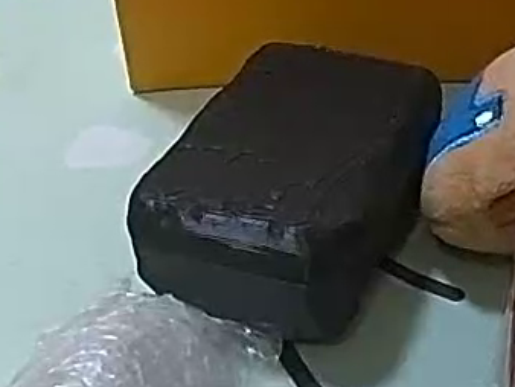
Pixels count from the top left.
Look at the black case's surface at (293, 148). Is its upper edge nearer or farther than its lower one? farther
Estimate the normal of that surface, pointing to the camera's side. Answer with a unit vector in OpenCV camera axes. [-0.05, -0.76, -0.64]
